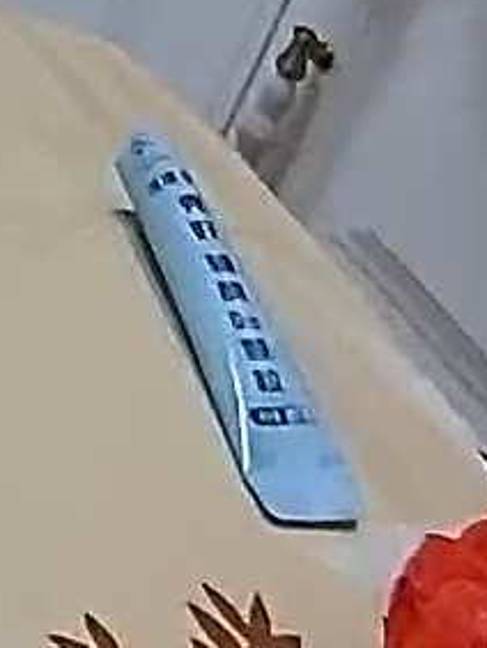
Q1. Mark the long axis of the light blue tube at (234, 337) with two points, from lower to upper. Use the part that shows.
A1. (320, 544) and (134, 135)

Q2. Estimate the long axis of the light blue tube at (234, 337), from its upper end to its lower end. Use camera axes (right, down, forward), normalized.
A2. [0.38, 0.79, -0.48]

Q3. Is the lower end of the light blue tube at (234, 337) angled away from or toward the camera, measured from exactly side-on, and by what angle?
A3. 29° toward.

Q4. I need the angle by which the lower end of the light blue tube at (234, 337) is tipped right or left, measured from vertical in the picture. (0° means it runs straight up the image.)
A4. 24° right.

